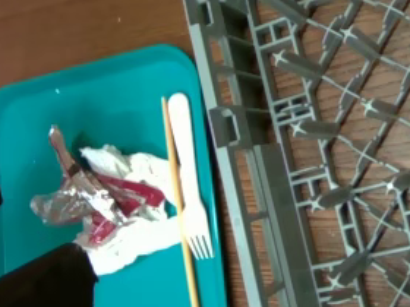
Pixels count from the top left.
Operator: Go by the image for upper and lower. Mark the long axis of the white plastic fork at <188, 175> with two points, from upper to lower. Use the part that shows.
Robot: <177, 94> and <201, 260>
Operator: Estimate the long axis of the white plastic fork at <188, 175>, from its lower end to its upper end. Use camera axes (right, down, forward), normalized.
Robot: x=-0.16, y=-0.98, z=0.10
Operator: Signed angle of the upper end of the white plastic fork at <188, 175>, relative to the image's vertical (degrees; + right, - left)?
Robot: -8
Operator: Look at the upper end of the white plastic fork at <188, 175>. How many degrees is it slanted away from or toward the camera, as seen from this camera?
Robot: Away by 4 degrees
